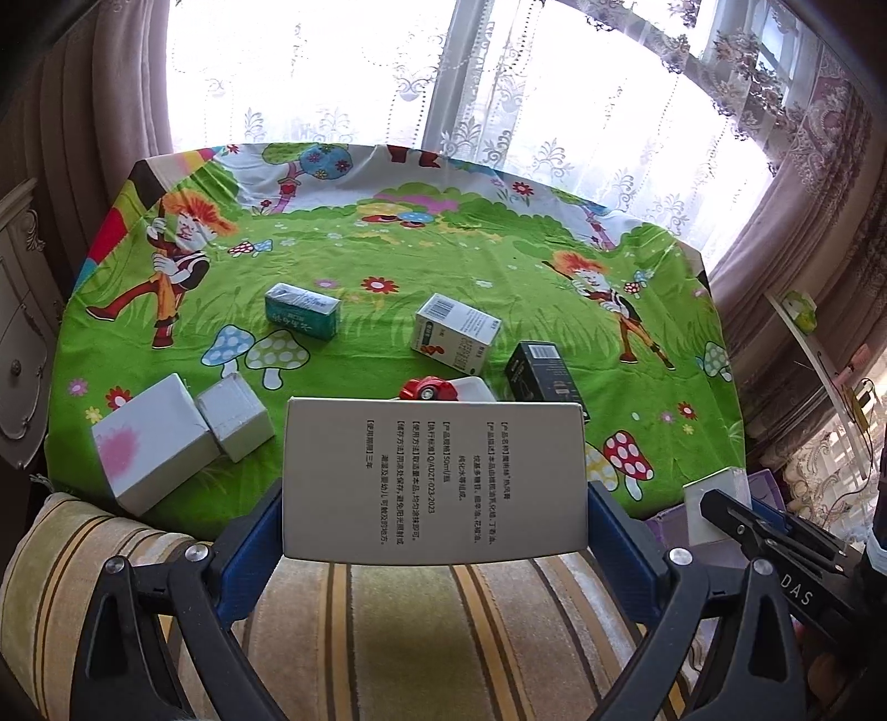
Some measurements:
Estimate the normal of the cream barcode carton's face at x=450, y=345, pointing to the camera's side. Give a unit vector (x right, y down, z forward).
(-0.39, 0.58, -0.71)

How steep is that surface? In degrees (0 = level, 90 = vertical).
87 degrees

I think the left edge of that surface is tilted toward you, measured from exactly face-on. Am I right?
no

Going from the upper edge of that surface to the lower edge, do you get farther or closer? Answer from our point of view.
farther

